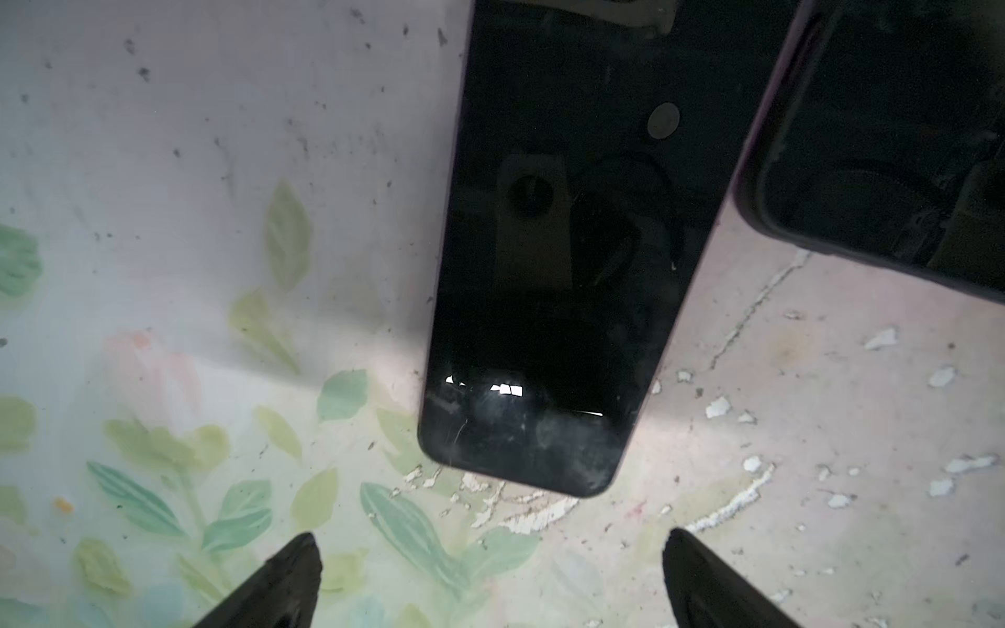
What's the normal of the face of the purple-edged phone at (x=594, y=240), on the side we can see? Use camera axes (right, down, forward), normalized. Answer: [-0.04, 0.29, -0.96]
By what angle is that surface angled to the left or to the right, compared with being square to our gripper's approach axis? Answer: 5 deg left
